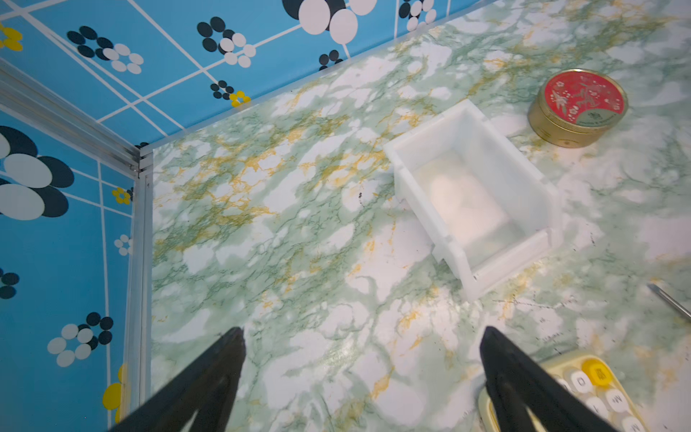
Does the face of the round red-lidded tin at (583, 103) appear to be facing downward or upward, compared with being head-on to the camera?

Upward

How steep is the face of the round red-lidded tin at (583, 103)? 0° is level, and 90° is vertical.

0 deg

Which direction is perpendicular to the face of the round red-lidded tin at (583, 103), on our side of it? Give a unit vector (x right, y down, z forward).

x=-0.18, y=-0.36, z=-0.92

